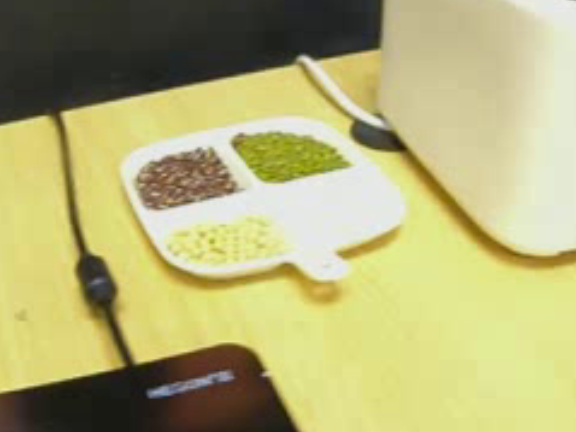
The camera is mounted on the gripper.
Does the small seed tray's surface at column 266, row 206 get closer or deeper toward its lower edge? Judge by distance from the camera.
closer
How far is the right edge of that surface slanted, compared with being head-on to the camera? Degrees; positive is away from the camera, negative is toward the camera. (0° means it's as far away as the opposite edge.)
-6
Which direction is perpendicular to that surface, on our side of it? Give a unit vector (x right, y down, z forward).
(-0.04, -0.78, -0.62)
